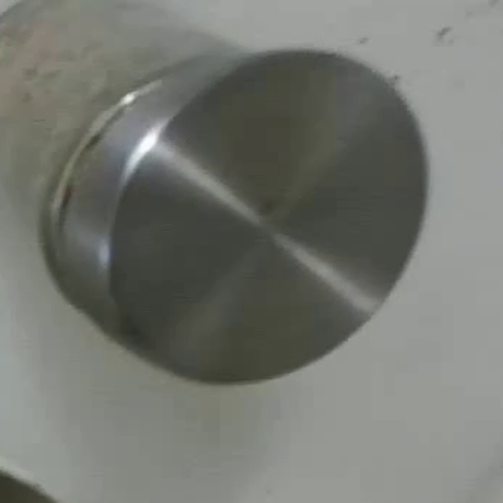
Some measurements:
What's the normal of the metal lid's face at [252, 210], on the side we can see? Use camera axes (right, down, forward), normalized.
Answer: (0.38, 0.00, -0.93)
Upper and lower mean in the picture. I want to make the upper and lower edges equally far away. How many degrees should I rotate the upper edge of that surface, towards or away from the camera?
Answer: Turn it 2 degrees towards the camera.
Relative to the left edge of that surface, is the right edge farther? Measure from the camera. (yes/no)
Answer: Yes.
